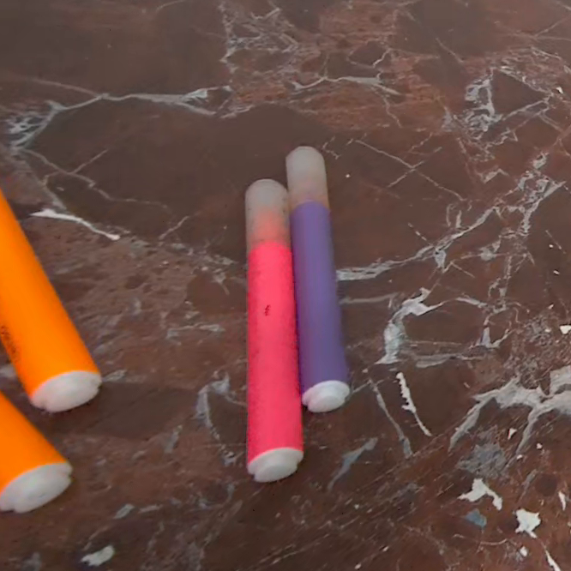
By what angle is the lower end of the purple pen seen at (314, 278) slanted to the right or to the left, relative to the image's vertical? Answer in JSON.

{"direction": "right", "degrees": 5}

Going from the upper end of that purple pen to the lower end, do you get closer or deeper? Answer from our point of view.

Closer

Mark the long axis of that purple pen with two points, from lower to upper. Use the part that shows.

(325, 411) and (303, 147)

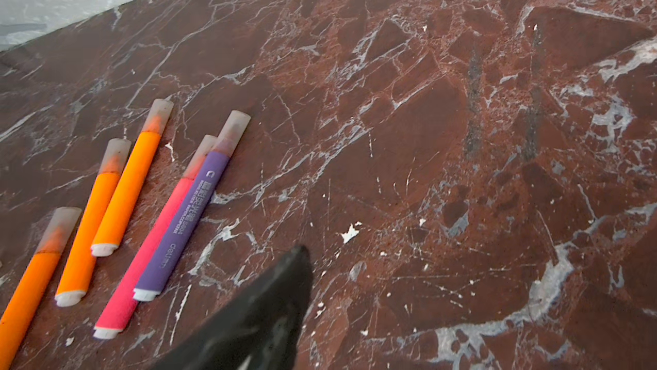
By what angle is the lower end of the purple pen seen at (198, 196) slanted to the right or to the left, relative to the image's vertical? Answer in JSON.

{"direction": "left", "degrees": 28}

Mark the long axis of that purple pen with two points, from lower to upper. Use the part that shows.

(142, 301) and (242, 112)

